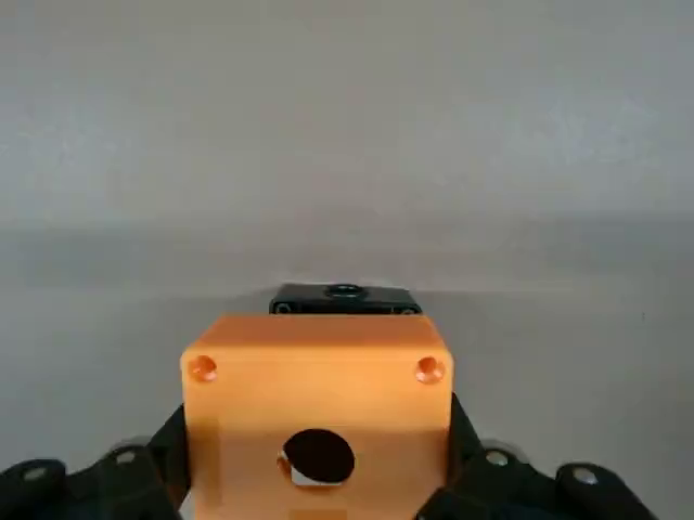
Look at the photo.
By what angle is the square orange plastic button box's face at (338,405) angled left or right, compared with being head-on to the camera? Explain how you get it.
Normal (right, down, forward): [-0.01, 0.13, -0.99]
Result: 2° left
